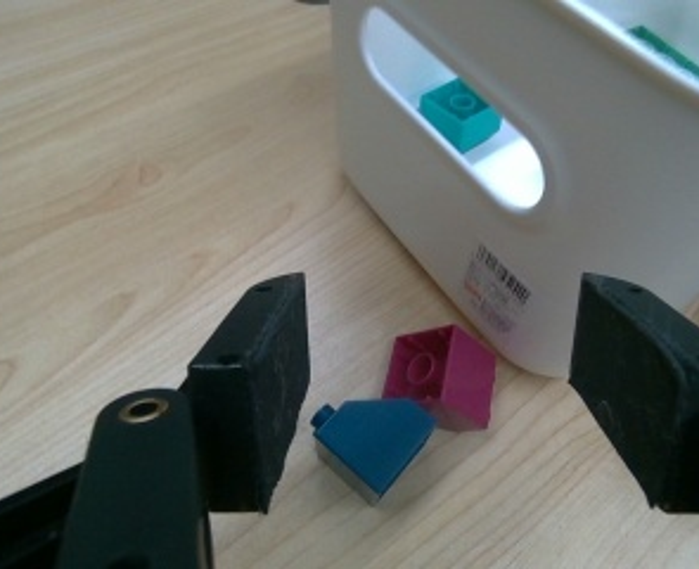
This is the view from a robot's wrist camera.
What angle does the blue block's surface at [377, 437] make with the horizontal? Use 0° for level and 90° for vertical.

2°

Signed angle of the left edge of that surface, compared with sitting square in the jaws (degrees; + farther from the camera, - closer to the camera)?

-5

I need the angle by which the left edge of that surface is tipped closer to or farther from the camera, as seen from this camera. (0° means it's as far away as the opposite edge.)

4° closer

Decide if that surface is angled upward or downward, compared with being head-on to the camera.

Up

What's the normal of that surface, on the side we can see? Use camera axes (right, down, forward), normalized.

x=0.02, y=-0.47, z=-0.88

